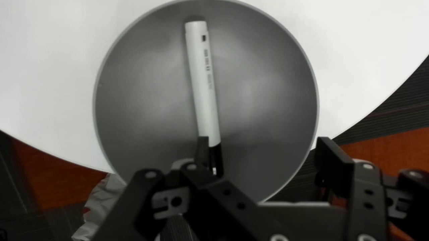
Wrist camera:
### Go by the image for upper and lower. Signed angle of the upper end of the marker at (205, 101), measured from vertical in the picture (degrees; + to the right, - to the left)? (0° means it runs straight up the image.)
-9

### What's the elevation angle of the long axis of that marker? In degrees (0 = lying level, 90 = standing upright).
4 degrees

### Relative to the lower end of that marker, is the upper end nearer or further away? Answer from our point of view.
Nearer

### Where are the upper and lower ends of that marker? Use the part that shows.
(192, 20) and (218, 177)

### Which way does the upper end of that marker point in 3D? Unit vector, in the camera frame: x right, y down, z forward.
(-0.14, -0.94, -0.30)

